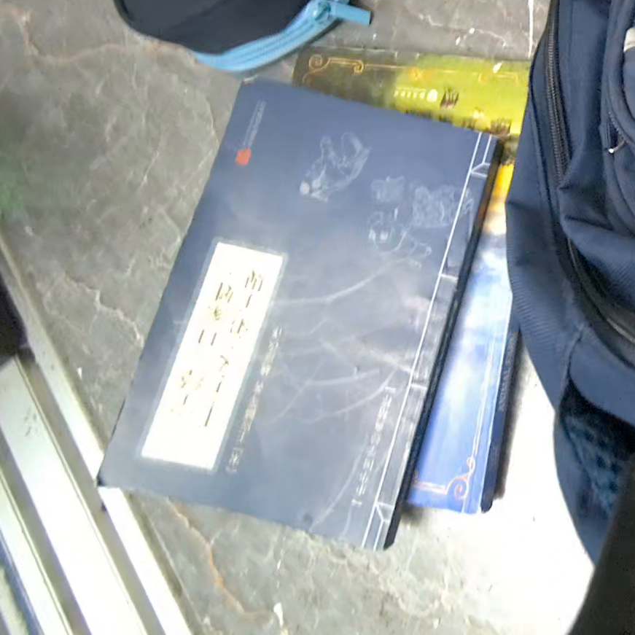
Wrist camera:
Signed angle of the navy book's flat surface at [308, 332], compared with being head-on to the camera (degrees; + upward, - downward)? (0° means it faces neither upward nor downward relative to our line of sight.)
-2

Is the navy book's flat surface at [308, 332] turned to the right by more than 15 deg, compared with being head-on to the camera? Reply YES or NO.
NO

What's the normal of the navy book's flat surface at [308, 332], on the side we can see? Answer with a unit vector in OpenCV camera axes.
(-0.54, 0.01, -0.84)

